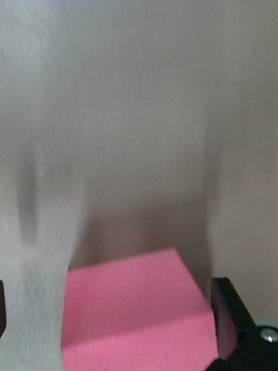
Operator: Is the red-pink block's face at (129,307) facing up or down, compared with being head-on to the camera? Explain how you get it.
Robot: Normal (right, down, forward): [-0.13, -0.97, -0.22]
Result: up
